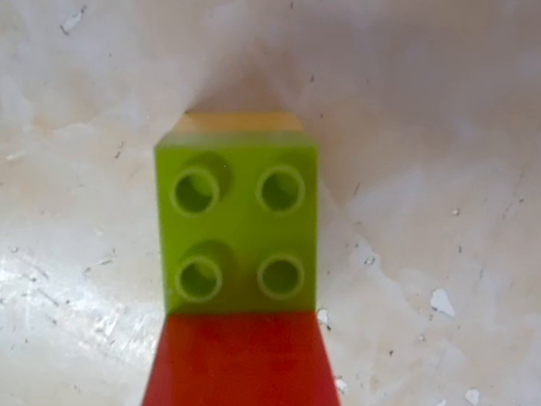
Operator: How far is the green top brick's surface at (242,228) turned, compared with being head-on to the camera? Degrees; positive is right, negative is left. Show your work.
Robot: Normal (right, down, forward): [0.00, 0.19, -0.98]
Result: -3
